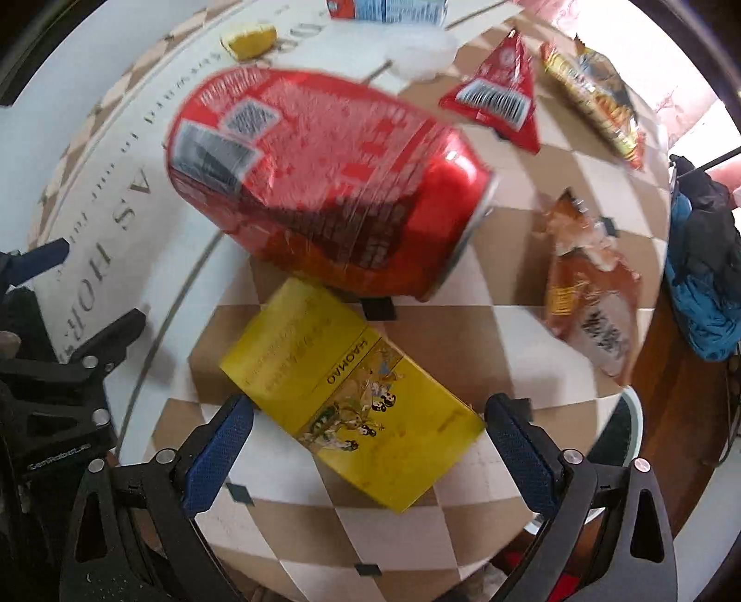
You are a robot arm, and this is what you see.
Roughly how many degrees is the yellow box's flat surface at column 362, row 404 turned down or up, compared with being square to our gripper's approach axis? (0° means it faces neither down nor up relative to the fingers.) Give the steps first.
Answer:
Normal (right, down, forward): (-0.05, -0.13, -0.99)
Fingers: (-0.01, -0.21, 0.98)
Result: 20 degrees up.
